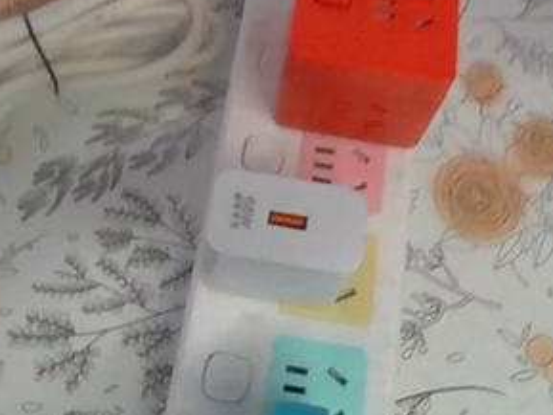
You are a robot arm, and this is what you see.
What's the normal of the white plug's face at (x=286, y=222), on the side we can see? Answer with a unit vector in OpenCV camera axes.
[0.09, -0.31, -0.94]

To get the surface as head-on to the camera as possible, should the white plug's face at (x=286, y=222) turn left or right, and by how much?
turn it 6° left

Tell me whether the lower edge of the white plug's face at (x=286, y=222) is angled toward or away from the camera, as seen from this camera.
toward

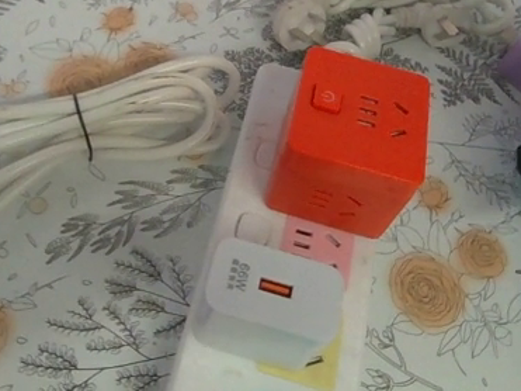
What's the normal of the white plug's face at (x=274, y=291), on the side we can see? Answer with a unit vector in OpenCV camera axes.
[0.17, -0.42, -0.89]

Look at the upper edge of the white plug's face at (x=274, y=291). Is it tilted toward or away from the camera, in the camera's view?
away

